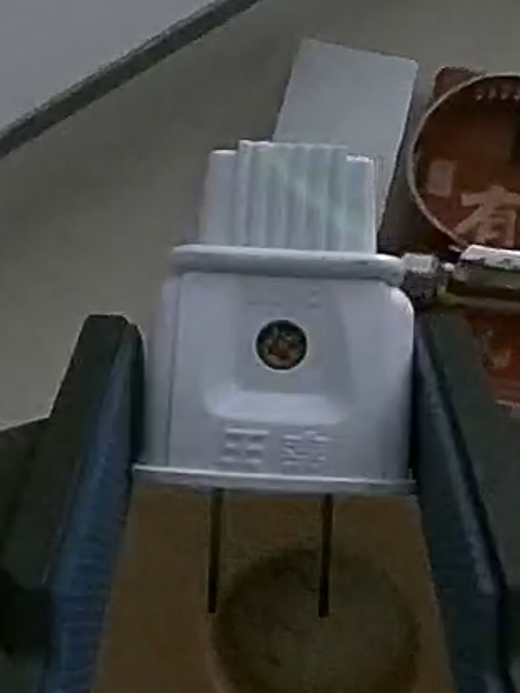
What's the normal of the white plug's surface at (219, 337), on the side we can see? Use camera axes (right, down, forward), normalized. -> x=0.00, y=-0.19, z=-0.98
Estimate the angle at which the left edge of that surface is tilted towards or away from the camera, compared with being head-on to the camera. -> 2 deg away
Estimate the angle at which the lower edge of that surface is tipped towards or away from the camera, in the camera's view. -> 12 deg towards
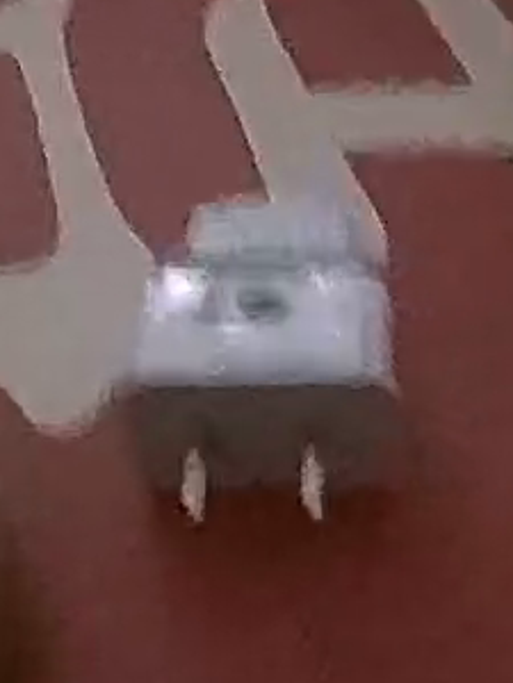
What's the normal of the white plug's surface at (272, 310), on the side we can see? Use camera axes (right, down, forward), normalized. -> x=-0.12, y=-0.79, z=-0.60
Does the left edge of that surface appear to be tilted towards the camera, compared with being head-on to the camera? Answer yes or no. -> no
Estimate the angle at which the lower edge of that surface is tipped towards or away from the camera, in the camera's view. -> 54 deg towards
